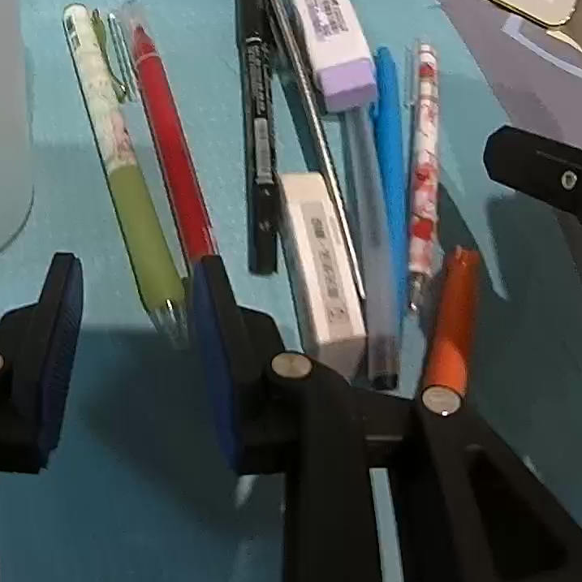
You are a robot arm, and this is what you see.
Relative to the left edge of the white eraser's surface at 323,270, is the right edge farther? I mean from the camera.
Yes
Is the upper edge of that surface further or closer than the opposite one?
Further
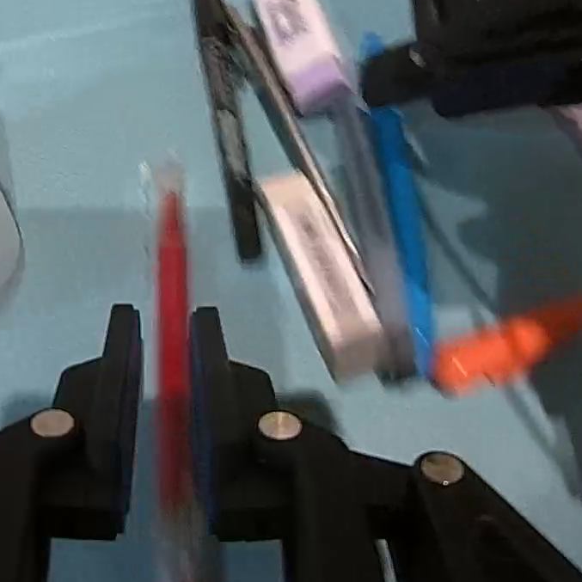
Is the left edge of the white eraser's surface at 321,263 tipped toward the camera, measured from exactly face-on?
Yes
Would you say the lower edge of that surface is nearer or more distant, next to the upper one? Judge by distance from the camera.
Nearer
